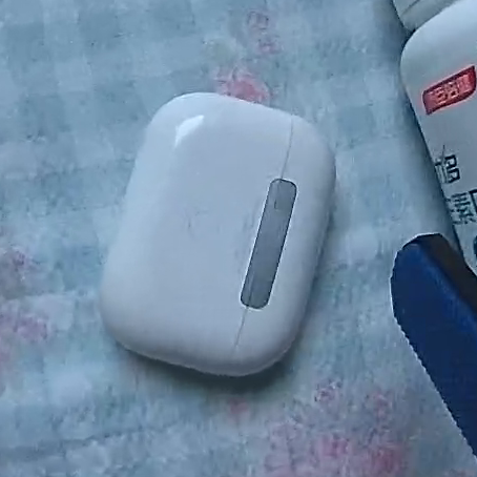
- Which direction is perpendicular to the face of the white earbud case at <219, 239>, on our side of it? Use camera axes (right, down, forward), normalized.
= x=0.19, y=-0.04, z=-0.98
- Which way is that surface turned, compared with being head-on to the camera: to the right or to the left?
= Right
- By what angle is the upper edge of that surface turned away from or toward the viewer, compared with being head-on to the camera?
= 2 deg away
